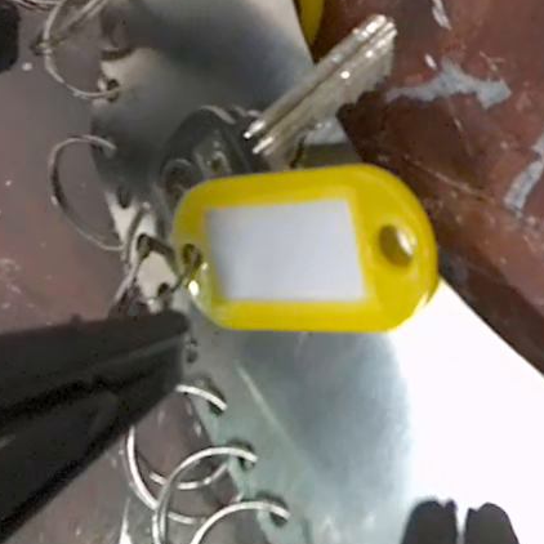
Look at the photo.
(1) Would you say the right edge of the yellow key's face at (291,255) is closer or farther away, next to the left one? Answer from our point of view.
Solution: closer
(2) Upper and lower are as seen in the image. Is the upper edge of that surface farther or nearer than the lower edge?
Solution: nearer
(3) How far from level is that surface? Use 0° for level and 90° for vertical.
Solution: 11 degrees
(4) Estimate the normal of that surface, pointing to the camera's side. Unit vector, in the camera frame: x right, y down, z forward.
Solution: [-0.69, 0.23, -0.68]
